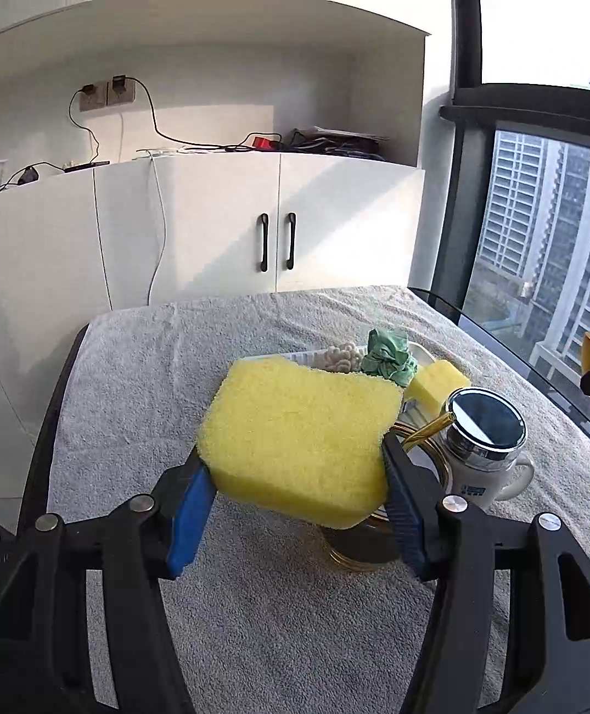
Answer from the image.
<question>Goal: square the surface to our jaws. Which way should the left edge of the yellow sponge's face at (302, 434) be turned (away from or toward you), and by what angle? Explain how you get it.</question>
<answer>Normal (right, down, forward): (0.14, -0.69, -0.71)
Line between the fingertips: (1.00, 0.01, 0.01)
Result: Turn it away from me by 7 deg</answer>
